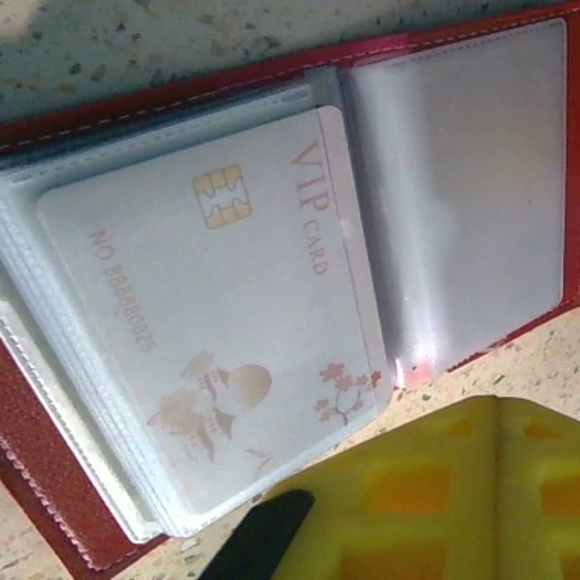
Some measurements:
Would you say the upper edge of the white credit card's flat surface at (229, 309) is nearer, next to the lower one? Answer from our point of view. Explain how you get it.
Normal (right, down, forward): [0.42, 0.46, -0.78]
Result: Yes.
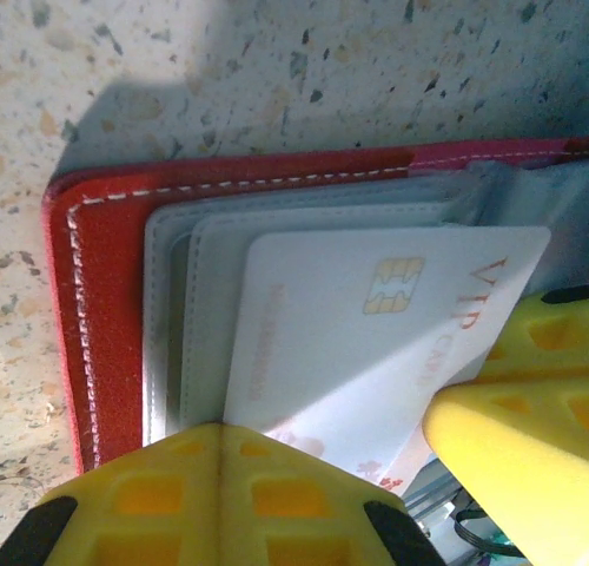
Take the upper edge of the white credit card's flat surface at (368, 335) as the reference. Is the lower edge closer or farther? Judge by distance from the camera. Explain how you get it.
Normal (right, down, forward): [0.39, 0.56, -0.73]
Result: Farther.
